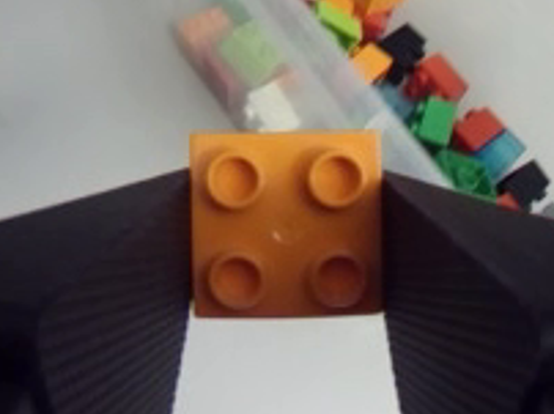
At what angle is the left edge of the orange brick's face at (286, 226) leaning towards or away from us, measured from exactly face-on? 1° towards.
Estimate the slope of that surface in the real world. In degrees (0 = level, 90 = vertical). 24°.
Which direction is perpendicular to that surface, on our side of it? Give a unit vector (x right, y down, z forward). x=-0.01, y=-0.01, z=-1.00
